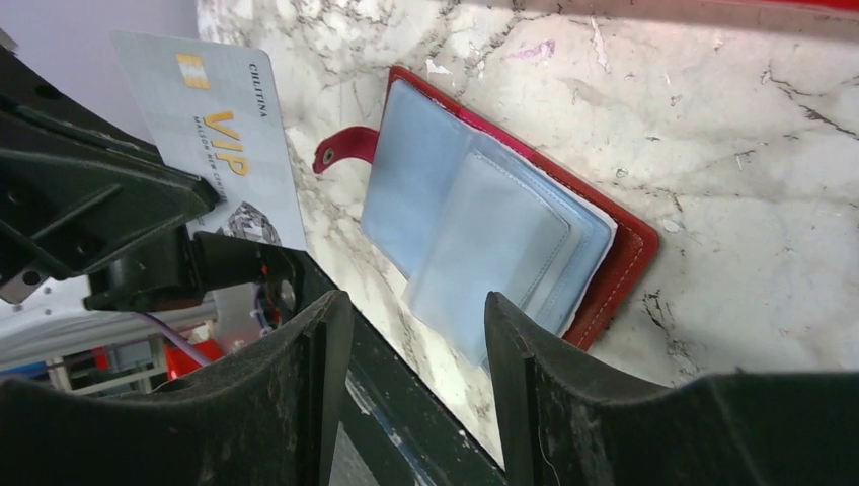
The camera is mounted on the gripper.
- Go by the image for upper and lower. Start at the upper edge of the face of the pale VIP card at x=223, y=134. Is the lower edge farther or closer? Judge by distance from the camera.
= Farther.
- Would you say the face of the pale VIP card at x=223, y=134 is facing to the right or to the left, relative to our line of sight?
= Left.
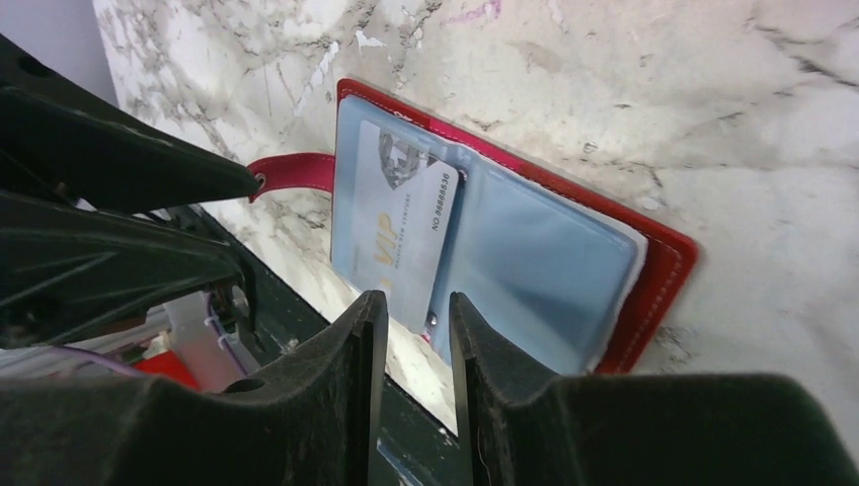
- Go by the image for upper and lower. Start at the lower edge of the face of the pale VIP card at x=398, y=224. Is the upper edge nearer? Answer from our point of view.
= Yes.
